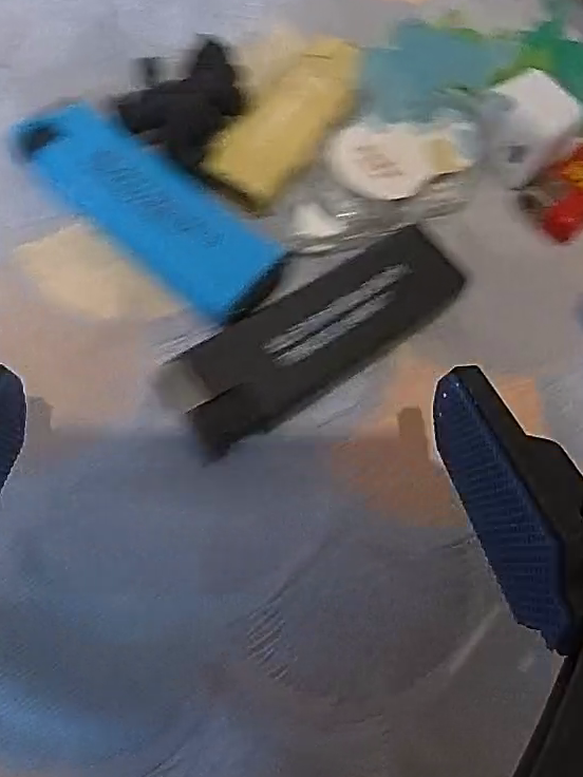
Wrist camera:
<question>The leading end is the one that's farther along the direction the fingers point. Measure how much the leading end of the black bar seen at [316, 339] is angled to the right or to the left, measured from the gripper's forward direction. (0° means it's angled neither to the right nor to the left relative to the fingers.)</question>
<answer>to the right by 57 deg</answer>
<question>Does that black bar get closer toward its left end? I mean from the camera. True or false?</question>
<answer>true</answer>
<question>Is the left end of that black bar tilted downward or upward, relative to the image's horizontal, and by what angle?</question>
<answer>downward by 33 deg</answer>
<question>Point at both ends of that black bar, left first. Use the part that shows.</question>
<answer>[181, 423] and [448, 249]</answer>
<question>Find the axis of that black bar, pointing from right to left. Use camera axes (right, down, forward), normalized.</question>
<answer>[-0.76, 0.51, -0.41]</answer>
